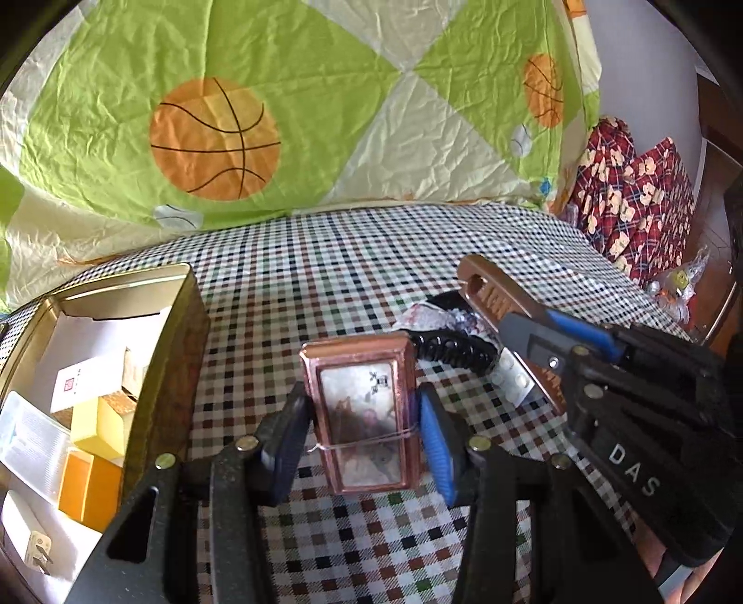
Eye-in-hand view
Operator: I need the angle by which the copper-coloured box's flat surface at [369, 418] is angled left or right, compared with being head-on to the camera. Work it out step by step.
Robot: Normal (right, down, forward): x=0.06, y=0.10, z=-0.99
Result: 3 degrees right
